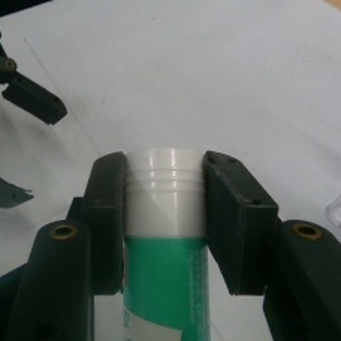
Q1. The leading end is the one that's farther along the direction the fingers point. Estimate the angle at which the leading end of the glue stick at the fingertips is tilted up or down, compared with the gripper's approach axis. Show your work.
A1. Ends: upper x=159, y=148; lower x=167, y=340
Axis, lower to upper (right, down, forward): x=-0.05, y=-0.97, z=0.24
Fingers: x=-0.11, y=-0.32, z=0.94
Result: 57 degrees up.

